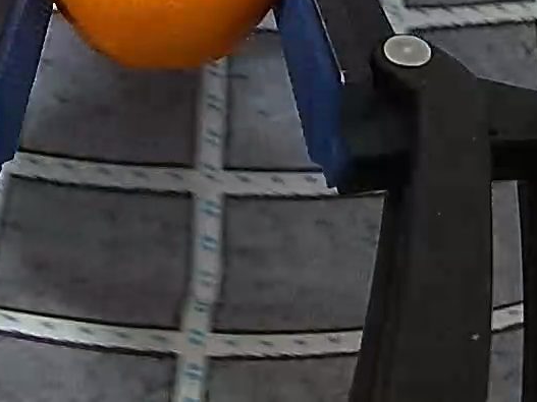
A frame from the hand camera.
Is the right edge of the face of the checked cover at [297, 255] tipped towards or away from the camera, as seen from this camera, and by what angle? 15 deg away.
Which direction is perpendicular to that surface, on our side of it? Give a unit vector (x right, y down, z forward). [0.21, -0.06, -0.98]
